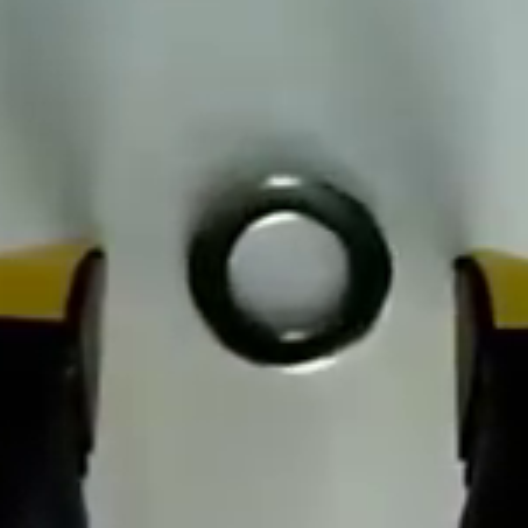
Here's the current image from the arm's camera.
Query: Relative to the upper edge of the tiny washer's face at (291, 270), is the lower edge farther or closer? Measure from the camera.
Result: Farther.
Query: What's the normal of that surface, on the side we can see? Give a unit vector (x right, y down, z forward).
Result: x=-0.01, y=0.16, z=-0.99
